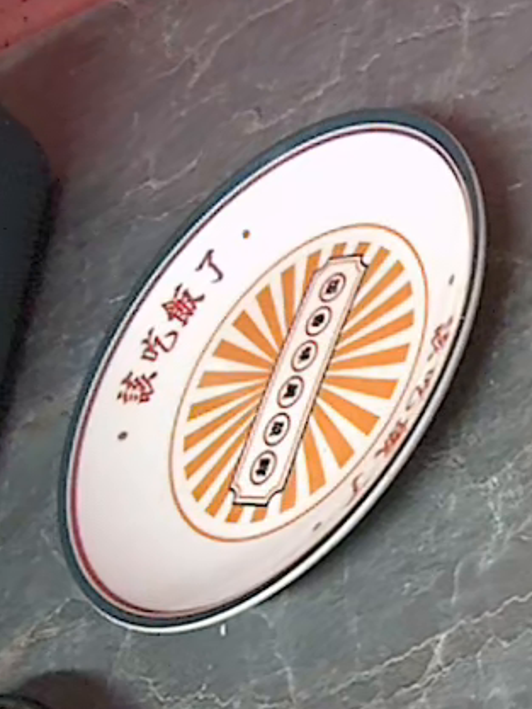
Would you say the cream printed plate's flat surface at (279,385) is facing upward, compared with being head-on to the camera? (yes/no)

Yes

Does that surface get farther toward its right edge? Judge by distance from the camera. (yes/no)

No

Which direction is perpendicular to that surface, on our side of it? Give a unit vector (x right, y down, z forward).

[-0.70, -0.49, -0.52]

